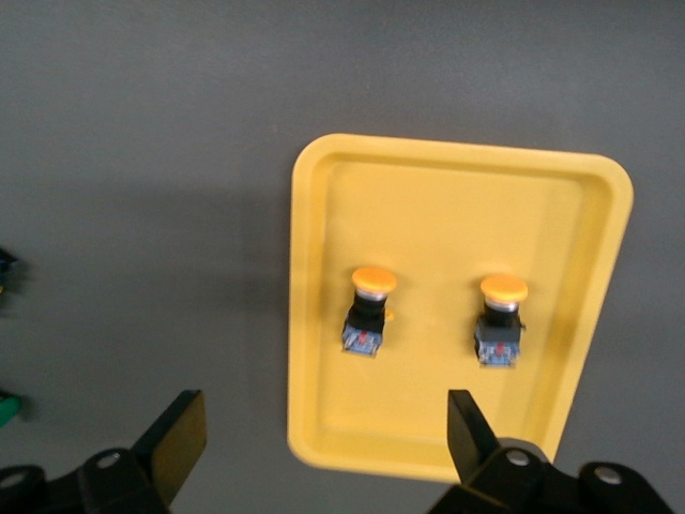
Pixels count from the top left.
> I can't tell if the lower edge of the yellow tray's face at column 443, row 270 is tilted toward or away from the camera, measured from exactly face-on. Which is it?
Away from the camera.
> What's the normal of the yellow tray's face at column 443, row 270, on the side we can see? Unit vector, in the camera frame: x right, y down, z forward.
x=-0.09, y=0.33, z=-0.94
